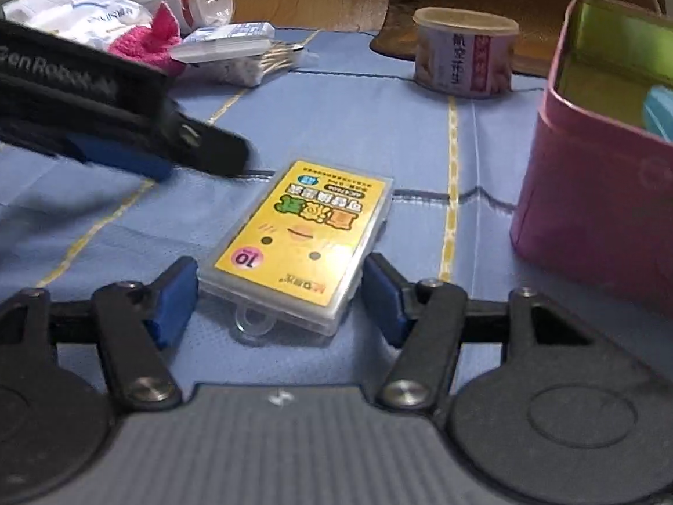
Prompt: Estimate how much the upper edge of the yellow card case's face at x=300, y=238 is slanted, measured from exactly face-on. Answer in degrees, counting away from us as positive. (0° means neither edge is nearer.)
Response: 44

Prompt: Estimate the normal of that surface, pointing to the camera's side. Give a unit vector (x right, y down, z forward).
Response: [0.04, -0.68, -0.74]

